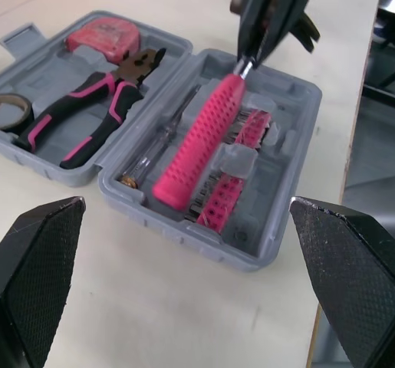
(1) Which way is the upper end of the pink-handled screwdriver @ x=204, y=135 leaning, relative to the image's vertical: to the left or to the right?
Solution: to the right
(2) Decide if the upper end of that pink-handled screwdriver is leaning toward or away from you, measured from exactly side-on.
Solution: away from me
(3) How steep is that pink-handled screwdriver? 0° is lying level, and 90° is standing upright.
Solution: 11°
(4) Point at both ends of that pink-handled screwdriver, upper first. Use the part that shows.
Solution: x=247, y=59 and x=166, y=203
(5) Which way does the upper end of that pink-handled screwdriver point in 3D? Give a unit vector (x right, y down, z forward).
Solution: (0.44, -0.82, 0.36)
